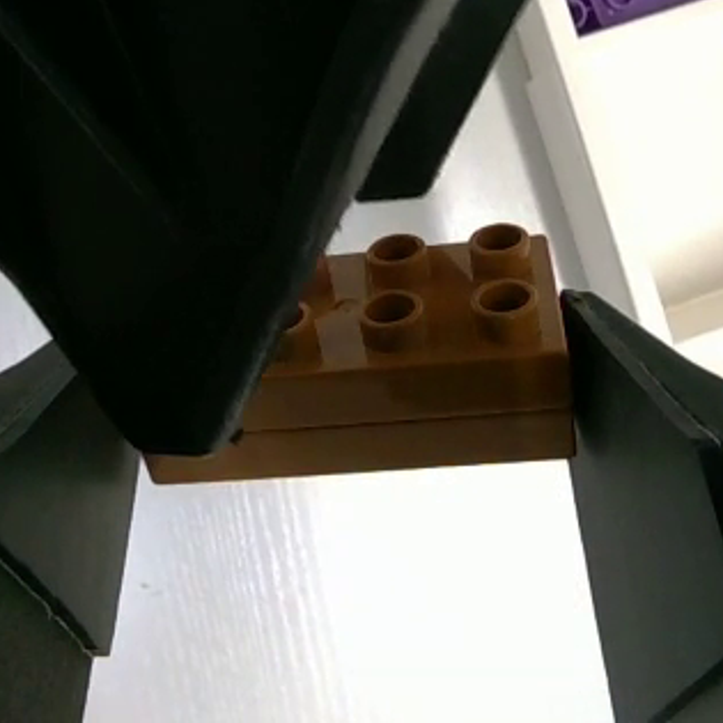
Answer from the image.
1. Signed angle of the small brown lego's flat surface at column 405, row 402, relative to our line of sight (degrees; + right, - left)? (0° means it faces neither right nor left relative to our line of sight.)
-2
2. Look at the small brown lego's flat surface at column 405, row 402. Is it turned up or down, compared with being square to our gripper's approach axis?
Up
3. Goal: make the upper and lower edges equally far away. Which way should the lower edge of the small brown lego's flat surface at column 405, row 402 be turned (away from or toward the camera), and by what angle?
Turn it 41 degrees toward the camera
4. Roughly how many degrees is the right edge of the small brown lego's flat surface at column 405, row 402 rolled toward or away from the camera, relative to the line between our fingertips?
4 degrees toward
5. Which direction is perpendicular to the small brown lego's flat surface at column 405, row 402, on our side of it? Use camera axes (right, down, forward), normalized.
[-0.06, 0.63, -0.78]
